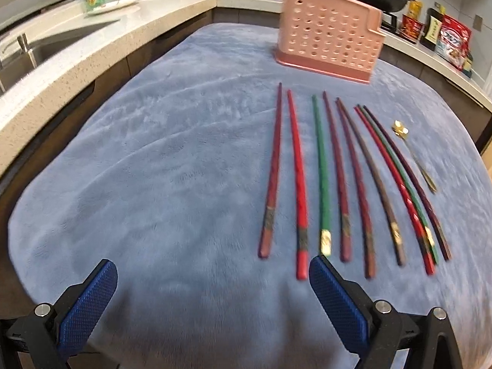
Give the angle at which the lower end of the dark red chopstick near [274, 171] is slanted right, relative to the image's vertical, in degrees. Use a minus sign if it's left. -5
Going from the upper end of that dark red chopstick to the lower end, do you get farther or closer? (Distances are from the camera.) closer
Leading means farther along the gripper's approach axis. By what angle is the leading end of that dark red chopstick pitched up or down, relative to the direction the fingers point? up by 39°
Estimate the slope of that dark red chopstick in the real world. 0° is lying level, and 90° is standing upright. 0°
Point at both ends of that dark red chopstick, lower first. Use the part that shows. [263, 259] and [279, 82]
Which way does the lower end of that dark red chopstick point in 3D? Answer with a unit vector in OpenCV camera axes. [-0.15, 0.78, -0.61]
